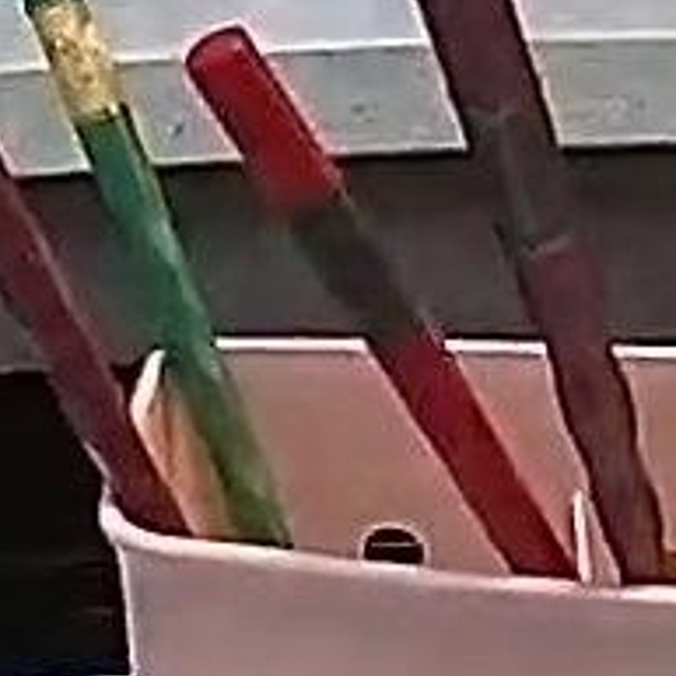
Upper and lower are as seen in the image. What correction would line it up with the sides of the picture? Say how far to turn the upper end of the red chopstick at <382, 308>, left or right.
turn it right by 32 degrees
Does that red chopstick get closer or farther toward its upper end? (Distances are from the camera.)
closer
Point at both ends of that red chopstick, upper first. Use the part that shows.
<205, 35> and <551, 586>
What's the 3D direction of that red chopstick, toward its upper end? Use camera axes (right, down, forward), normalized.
x=-0.48, y=-0.75, z=-0.46
